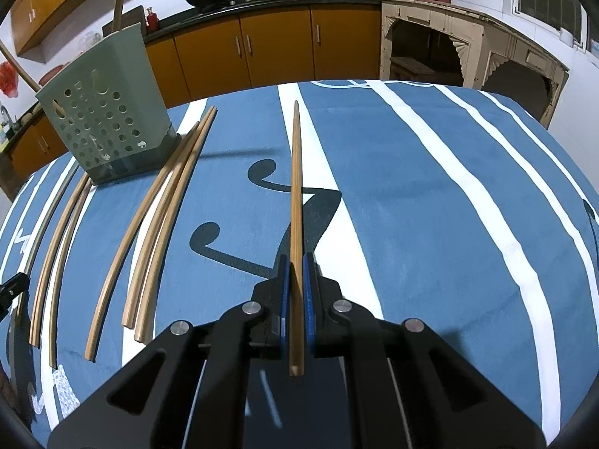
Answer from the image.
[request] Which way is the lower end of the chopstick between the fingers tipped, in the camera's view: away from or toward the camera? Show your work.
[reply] Ends: lower [297, 376]; upper [296, 100]
Axis, upper to lower (right, down, forward): (0.01, 0.79, -0.61)
Result: toward
